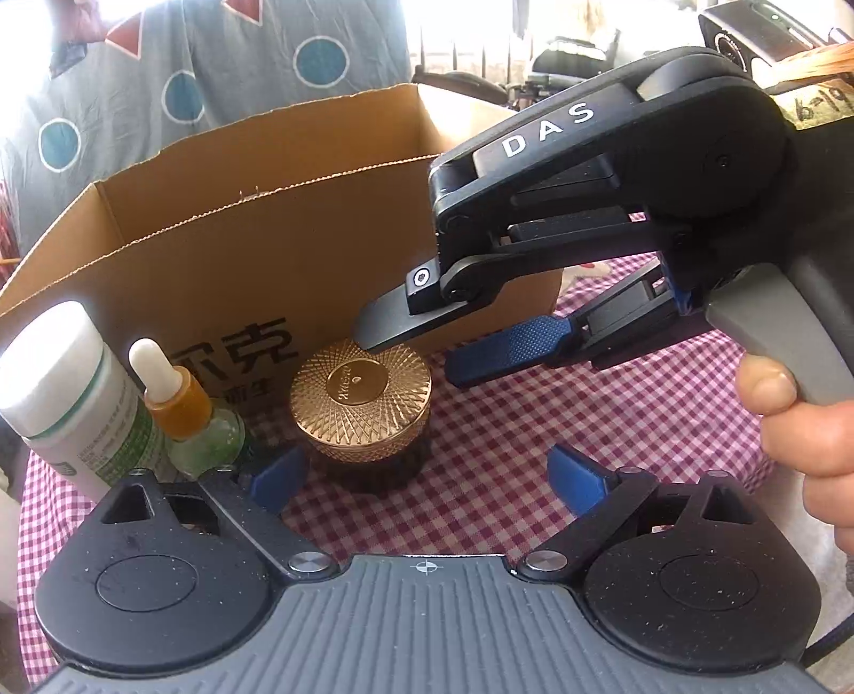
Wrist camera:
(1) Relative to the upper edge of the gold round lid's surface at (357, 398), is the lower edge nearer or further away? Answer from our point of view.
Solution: Nearer.
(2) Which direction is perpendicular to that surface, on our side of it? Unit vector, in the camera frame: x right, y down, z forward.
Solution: x=-0.04, y=-0.67, z=-0.74
